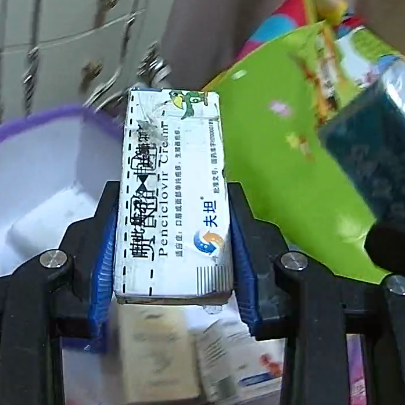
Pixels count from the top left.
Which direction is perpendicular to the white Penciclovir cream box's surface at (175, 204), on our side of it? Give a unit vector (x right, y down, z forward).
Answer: x=0.12, y=-0.37, z=-0.92
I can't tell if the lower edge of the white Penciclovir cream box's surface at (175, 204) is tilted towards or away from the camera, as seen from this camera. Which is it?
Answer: towards
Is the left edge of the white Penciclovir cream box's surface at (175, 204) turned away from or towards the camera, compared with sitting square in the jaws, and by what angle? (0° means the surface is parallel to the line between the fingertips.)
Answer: towards by 2°
